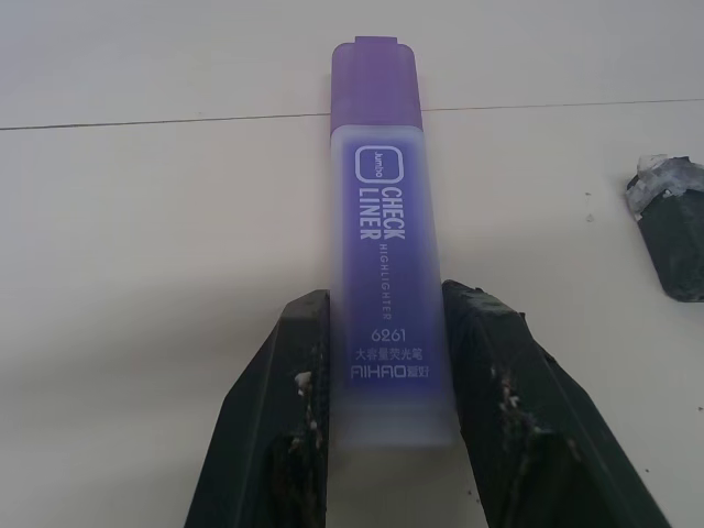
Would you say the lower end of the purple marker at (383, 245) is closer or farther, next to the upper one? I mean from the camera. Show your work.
Ends: lower (398, 447); upper (366, 36)
Axis, upper to lower (right, down, forward): [0.04, 0.89, -0.45]
Result: Closer
